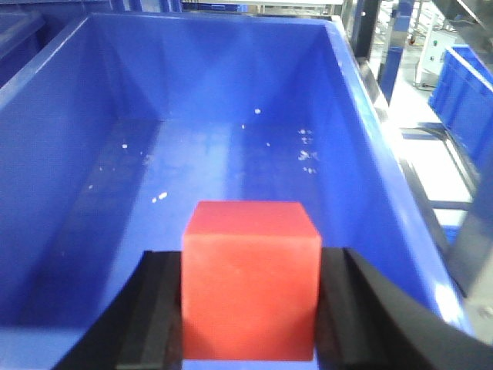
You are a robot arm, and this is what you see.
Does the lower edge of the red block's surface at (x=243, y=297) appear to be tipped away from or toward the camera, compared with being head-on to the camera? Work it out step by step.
Normal (right, down, forward): (0.02, 0.31, -0.95)
Result: away
